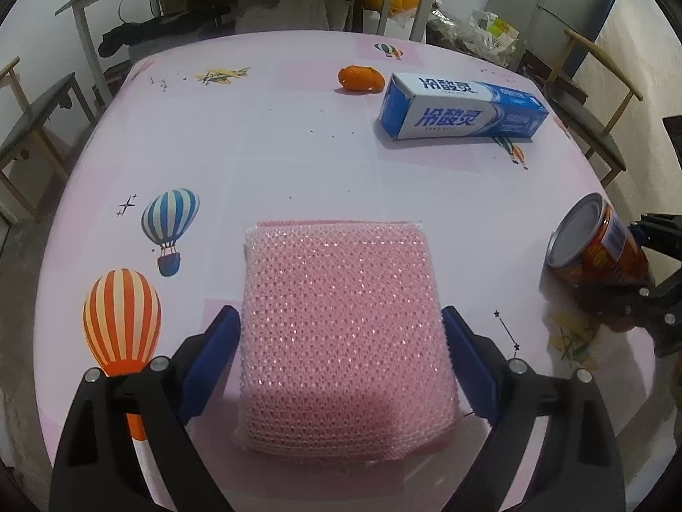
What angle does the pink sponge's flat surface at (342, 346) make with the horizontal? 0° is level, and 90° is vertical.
3°
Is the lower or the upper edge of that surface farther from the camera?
upper
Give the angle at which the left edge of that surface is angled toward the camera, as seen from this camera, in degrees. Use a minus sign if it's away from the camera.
5
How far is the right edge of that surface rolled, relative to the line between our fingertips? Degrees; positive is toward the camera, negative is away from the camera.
-3
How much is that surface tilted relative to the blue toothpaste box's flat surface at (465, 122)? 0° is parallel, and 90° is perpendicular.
85°
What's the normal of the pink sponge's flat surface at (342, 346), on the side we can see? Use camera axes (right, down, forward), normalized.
x=0.08, y=-0.49, z=-0.87
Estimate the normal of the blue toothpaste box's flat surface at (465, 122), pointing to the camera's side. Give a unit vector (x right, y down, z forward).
x=0.32, y=0.87, z=-0.37
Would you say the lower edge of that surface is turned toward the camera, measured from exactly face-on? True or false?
false
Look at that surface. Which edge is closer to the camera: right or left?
left
